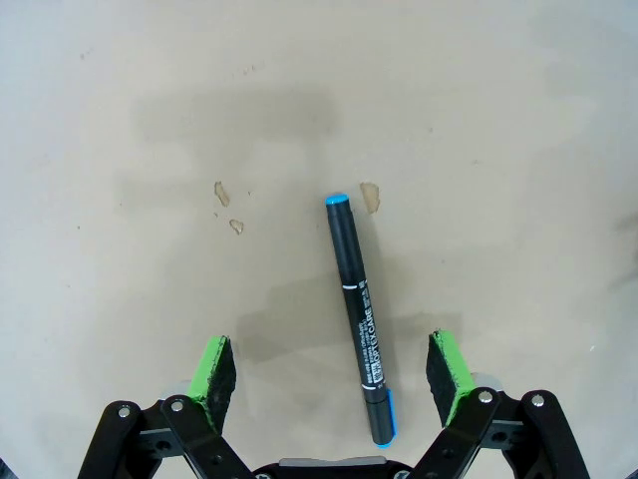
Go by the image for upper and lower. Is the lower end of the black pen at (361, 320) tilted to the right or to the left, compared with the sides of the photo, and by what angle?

12° to the right.

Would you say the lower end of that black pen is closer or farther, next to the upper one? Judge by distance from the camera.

Farther.

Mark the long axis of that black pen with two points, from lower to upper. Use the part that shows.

(386, 446) and (334, 194)

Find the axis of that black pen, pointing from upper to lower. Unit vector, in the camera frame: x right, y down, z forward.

x=0.23, y=0.94, z=0.25

